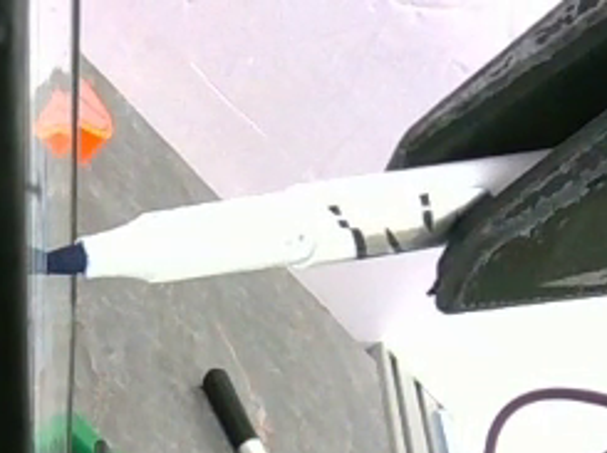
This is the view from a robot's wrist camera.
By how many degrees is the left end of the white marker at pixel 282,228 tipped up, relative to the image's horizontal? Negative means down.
-11
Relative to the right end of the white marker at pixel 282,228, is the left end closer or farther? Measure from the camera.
Closer
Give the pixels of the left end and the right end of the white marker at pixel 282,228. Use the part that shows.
46,272 and 547,179
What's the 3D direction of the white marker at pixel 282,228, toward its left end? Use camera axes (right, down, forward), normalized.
[-0.85, 0.13, -0.50]
